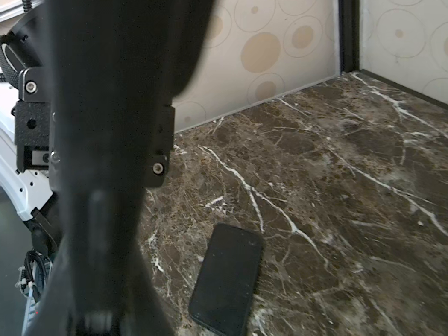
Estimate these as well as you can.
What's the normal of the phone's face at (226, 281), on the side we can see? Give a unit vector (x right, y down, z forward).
x=-0.16, y=-0.70, z=-0.70
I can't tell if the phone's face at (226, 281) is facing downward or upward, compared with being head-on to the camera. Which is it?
up
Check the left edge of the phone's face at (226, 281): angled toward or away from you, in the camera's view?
away
